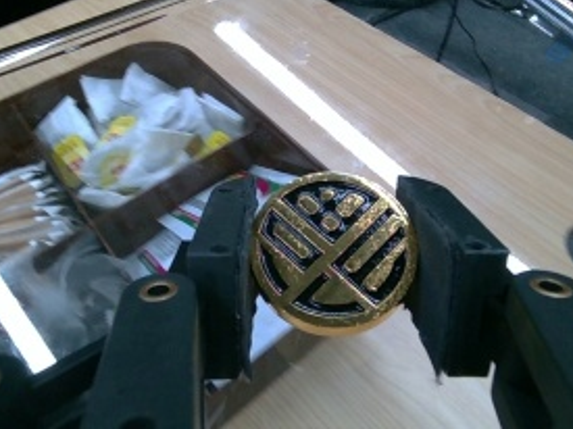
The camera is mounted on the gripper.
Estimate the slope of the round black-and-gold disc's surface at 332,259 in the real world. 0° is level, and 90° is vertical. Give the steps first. Normal (right, down, forward): (-0.06, -0.39, -0.92)
Up: (0.01, -0.55, -0.84)
Result: 11 degrees
